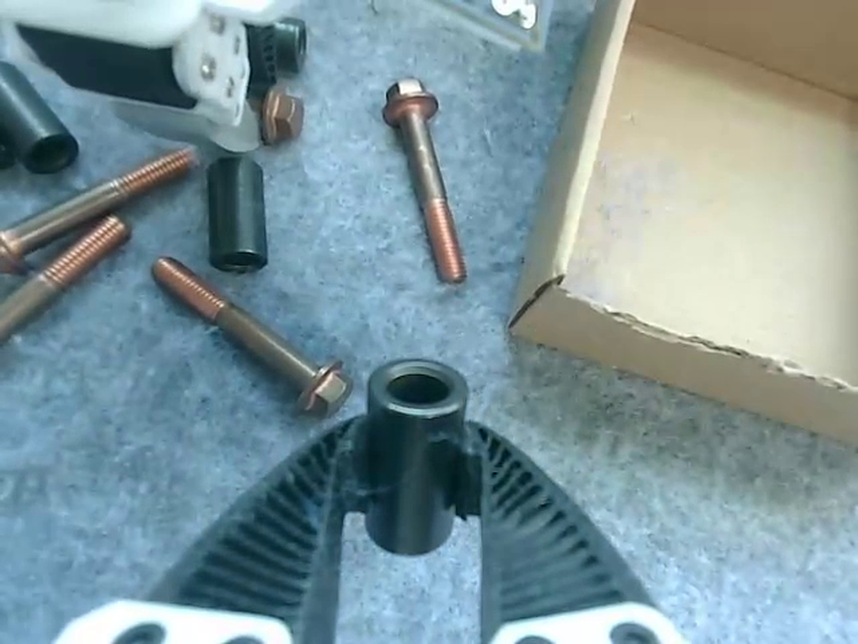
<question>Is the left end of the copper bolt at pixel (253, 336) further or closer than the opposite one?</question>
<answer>further</answer>
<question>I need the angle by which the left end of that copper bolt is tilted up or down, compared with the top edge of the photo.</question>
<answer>up by 37°</answer>
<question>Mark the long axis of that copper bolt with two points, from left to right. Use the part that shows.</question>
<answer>(155, 262) and (342, 404)</answer>
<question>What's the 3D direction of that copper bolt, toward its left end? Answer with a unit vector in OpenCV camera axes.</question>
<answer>[-0.80, -0.57, 0.17]</answer>
